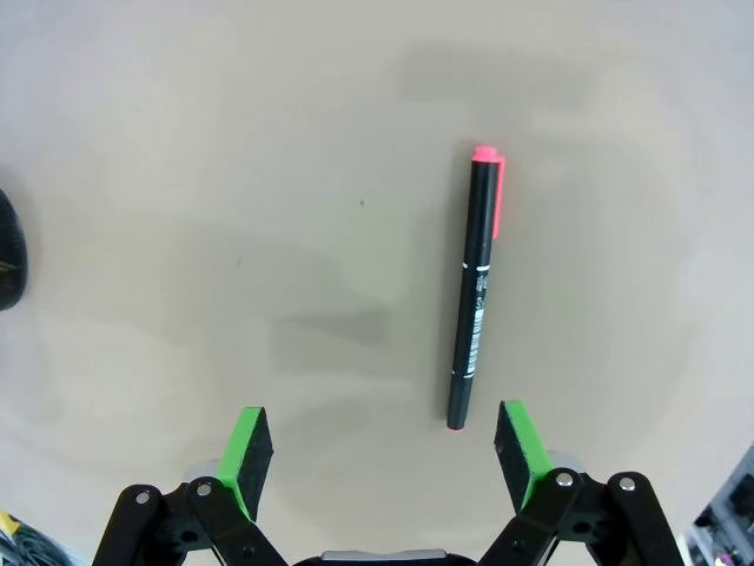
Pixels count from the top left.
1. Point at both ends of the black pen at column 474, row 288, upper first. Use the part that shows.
column 489, row 146 and column 453, row 429
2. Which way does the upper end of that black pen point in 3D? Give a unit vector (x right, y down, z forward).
[0.04, -0.94, -0.35]
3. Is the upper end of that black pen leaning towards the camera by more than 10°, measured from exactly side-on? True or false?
true
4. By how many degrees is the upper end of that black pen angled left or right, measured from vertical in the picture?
7° right
